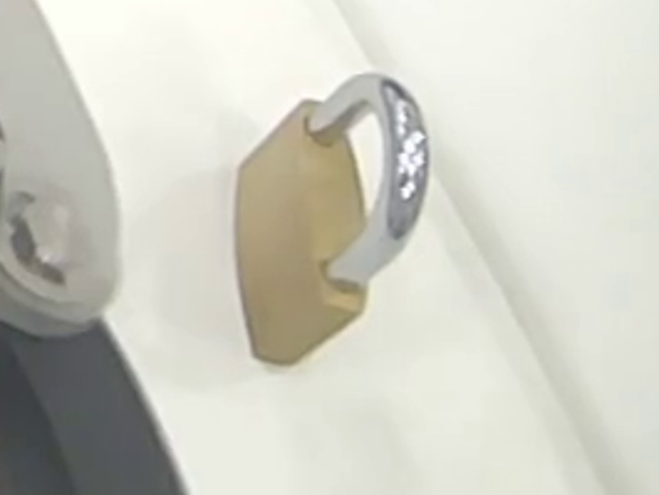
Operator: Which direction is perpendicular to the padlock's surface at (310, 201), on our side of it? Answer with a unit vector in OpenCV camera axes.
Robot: x=-0.88, y=-0.15, z=-0.46
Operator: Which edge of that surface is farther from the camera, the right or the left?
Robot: left
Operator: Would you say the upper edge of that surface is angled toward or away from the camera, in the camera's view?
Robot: away
